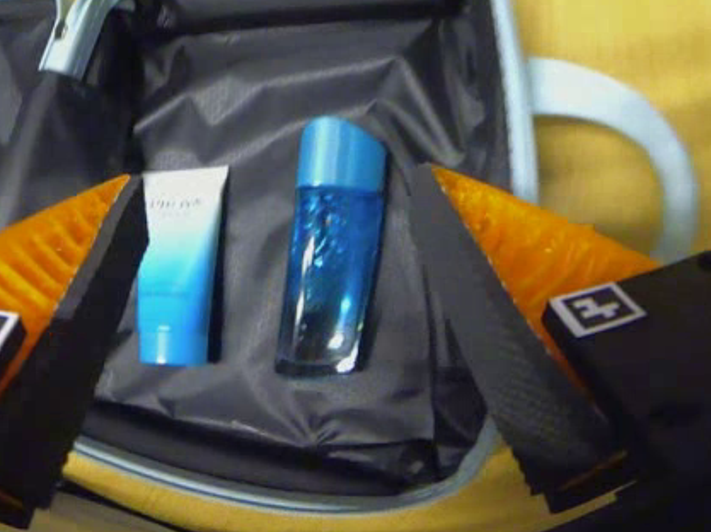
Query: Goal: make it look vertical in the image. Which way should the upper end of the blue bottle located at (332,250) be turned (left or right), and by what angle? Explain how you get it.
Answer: Ends: upper (346,118); lower (314,377)
Result: Turn it left by 7 degrees.
